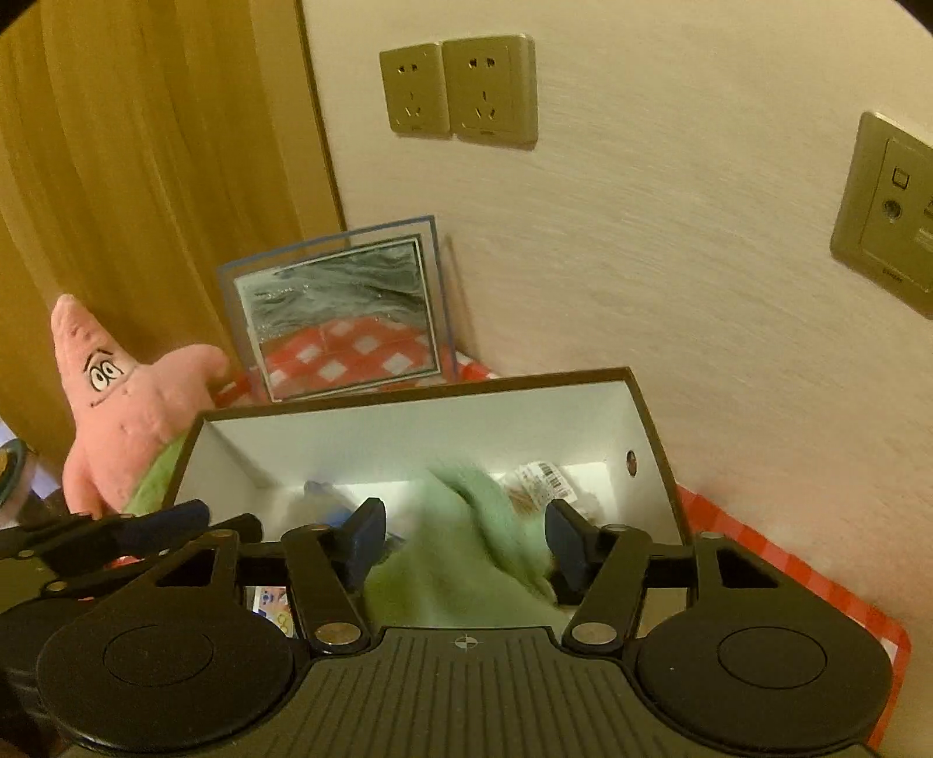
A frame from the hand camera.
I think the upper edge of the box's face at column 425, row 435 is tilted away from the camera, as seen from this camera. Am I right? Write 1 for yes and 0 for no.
0
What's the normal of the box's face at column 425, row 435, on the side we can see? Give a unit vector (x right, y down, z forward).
x=0.03, y=0.69, z=-0.72
